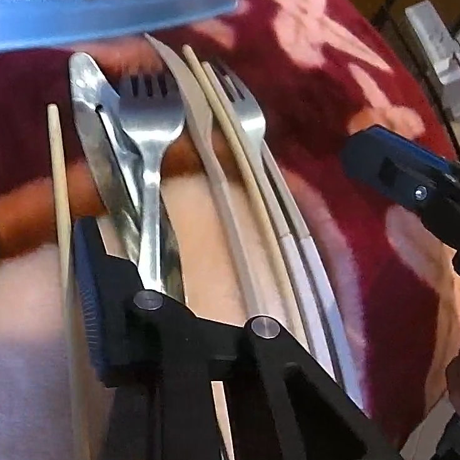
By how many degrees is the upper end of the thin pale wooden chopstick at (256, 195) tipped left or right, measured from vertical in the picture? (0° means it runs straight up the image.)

left by 20 deg

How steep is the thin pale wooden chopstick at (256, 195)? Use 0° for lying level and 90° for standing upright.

5 deg

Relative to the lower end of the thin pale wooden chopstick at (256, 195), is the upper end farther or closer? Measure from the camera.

farther

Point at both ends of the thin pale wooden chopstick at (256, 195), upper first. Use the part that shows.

(189, 43) and (300, 352)

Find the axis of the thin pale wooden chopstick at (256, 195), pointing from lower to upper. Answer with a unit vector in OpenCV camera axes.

(-0.33, -0.94, 0.12)

